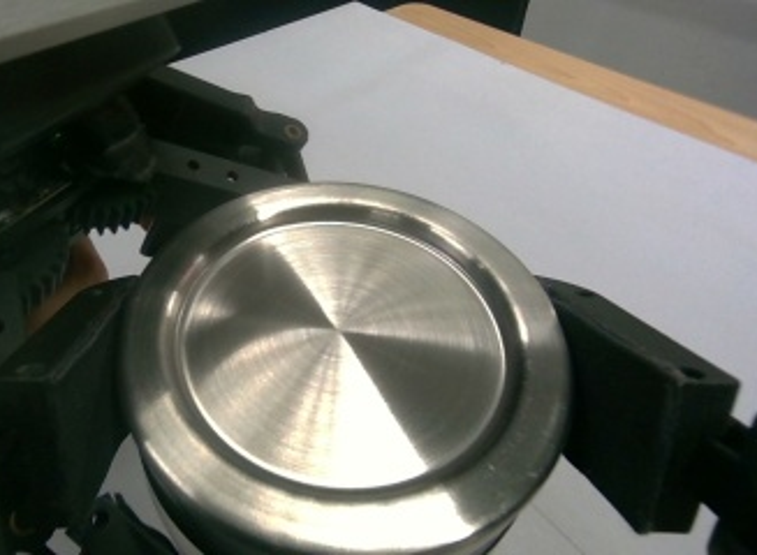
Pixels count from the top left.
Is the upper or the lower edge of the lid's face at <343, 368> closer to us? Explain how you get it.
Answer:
Normal (right, down, forward): [0.18, -0.62, -0.77]
Result: lower
